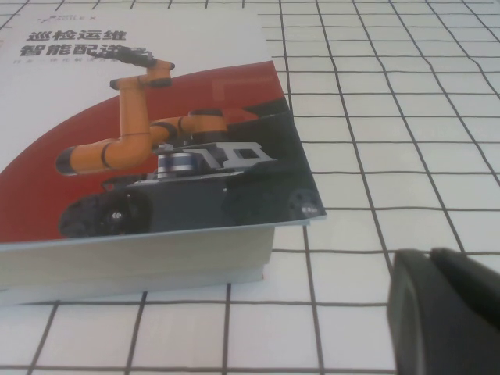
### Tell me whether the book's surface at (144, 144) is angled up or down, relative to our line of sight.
Up.

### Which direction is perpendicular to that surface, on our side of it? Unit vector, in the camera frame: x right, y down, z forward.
x=0.01, y=-0.76, z=-0.65

